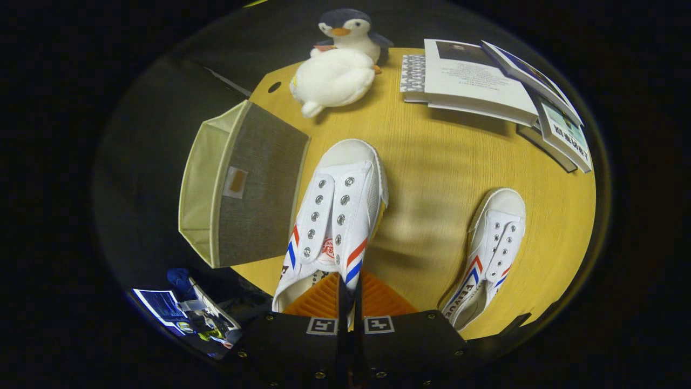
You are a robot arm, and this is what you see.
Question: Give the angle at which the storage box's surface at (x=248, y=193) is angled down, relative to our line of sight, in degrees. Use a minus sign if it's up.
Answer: 7

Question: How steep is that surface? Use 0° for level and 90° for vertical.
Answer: 85°.

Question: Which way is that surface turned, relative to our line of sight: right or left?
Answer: Right.

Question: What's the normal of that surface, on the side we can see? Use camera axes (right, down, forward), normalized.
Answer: [0.93, 0.11, -0.35]

